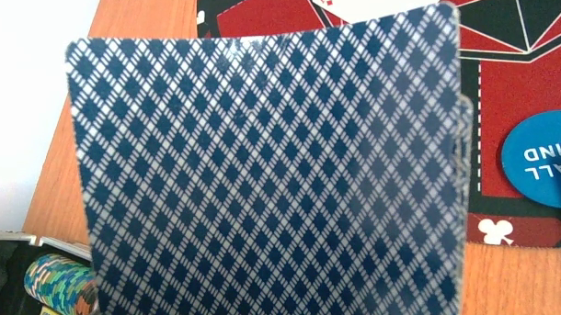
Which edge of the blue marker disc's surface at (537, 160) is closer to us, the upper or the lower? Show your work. Normal (right, down, forward): x=-0.49, y=-0.25, z=-0.83
Result: Lower.
